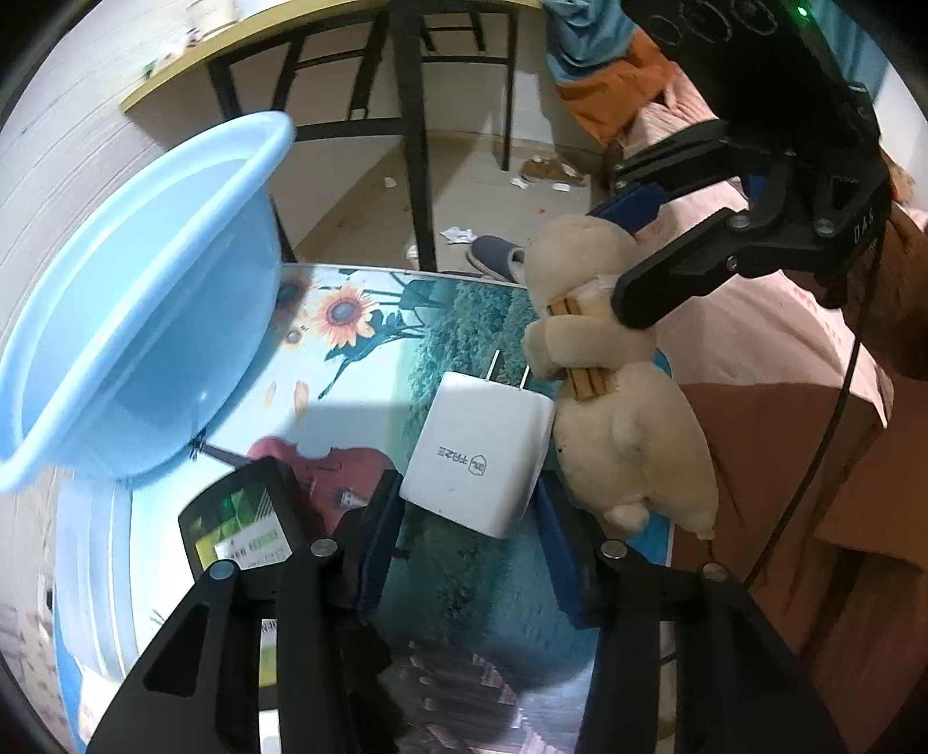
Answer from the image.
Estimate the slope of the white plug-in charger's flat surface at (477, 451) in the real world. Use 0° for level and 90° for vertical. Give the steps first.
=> Normal (right, down, forward): (-0.22, -0.38, -0.90)
Up: (-0.04, -0.51, -0.86)
Result: 12 degrees
